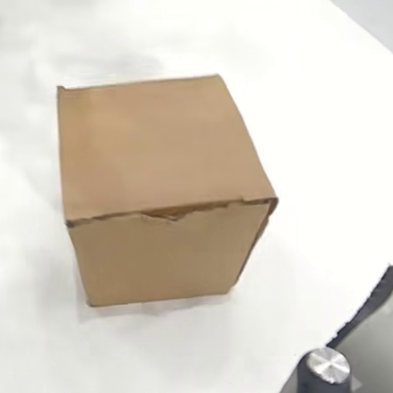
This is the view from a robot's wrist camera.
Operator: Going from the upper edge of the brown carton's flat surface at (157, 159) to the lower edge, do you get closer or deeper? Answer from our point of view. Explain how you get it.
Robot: Normal (right, down, forward): x=0.10, y=-0.61, z=-0.79
Result: closer
